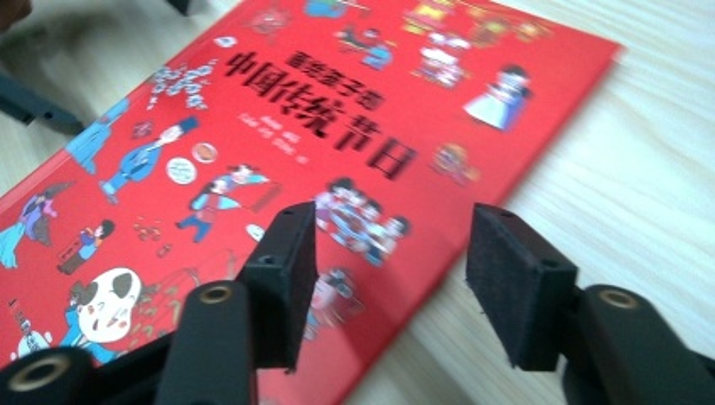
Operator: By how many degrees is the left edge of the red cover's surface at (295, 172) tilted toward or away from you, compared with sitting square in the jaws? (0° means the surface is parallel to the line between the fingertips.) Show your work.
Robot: Normal (right, down, forward): [-0.20, -0.44, -0.88]
Line between the fingertips: [1.00, 0.01, 0.01]
Result: Away from me by 12 degrees.
